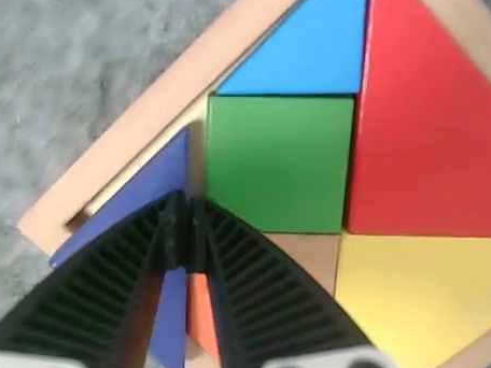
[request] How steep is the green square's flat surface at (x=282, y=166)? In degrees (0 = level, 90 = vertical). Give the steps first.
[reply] Normal (right, down, forward): [0.04, 0.34, -0.94]
Up: [0.05, 0.36, -0.93]
Result: 1°
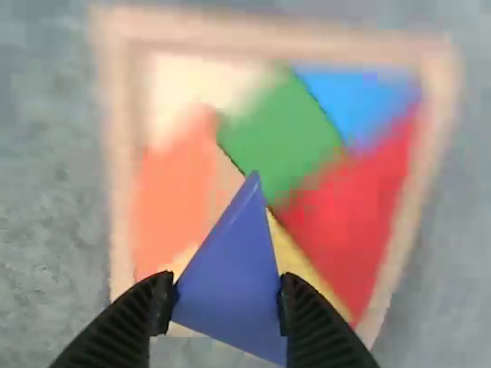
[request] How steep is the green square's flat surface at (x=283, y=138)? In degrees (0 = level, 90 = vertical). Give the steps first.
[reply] Normal (right, down, forward): [0.14, 0.34, -0.93]
Up: [0.11, 0.32, -0.94]
Result: 2°
